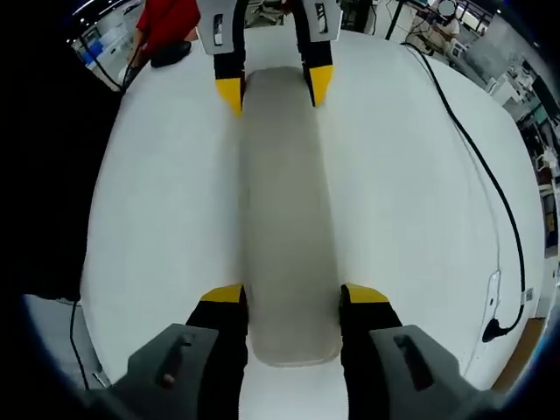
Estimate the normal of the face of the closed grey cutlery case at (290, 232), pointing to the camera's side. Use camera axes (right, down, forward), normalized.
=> [-0.05, -0.23, -0.97]
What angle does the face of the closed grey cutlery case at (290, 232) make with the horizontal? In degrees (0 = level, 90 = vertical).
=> 0°
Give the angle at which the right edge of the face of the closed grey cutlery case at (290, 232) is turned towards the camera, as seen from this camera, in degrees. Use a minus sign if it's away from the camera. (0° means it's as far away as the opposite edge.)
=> 0
